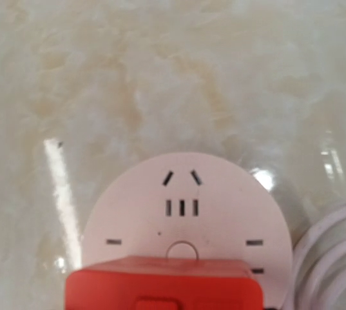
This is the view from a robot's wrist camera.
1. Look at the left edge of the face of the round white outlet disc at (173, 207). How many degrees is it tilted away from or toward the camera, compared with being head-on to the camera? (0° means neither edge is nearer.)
Away from the camera by 8 degrees
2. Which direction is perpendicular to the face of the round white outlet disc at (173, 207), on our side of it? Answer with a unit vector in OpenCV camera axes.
x=-0.14, y=-0.21, z=-0.97
